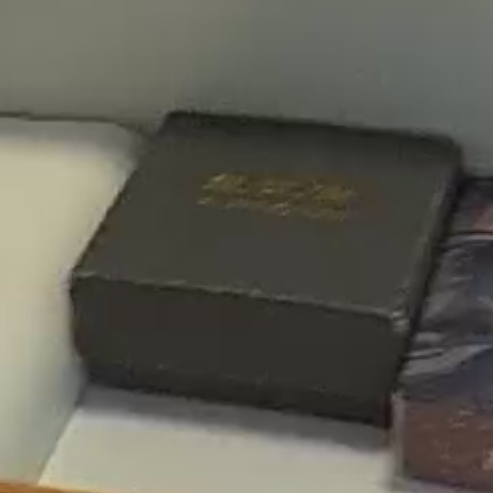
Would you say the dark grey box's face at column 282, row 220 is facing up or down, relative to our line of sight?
Up.
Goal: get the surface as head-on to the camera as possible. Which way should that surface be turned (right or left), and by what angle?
Turn it right by 6°.
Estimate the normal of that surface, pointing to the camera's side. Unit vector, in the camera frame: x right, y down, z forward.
(-0.08, -0.78, -0.62)
